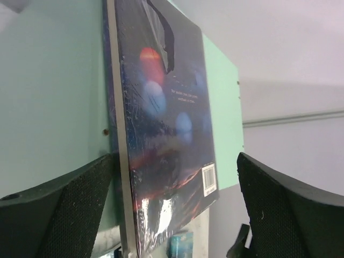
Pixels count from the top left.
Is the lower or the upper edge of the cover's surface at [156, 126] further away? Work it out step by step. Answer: Normal (right, down, forward): [0.81, -0.12, -0.58]
Result: Upper
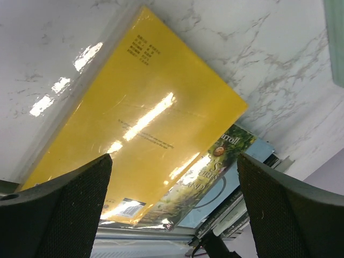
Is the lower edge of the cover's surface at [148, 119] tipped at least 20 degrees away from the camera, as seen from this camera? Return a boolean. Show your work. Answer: Normal (right, down, forward): [0.33, 0.54, -0.77]
Result: True
